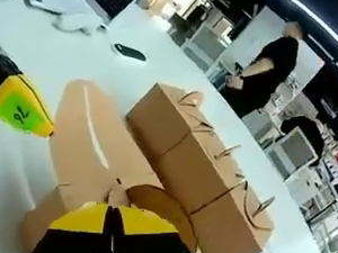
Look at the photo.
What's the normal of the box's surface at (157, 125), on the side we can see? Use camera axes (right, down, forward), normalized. (-0.51, -0.05, -0.86)
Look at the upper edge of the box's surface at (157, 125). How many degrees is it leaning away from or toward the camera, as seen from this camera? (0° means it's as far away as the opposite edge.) 4 degrees away.
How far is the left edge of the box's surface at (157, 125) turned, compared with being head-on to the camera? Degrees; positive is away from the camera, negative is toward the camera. 34
